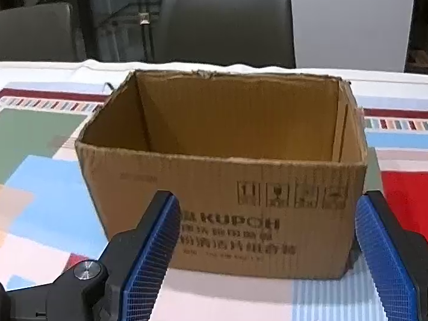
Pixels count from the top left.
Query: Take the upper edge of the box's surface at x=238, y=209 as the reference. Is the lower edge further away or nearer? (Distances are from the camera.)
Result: Further away.
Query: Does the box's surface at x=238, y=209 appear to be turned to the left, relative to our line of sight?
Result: Yes.
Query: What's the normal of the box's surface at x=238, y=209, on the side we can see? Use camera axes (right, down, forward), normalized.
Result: x=-0.20, y=0.62, z=-0.76
